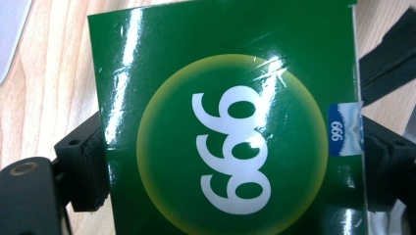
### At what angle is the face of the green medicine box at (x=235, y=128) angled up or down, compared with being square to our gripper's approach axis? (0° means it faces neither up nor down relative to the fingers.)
up by 11 deg

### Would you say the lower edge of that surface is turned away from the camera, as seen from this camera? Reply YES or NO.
YES

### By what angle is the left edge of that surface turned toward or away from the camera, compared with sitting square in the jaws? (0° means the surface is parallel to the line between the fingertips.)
away by 3 deg

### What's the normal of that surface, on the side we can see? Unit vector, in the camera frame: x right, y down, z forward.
(-0.05, 0.12, -0.99)

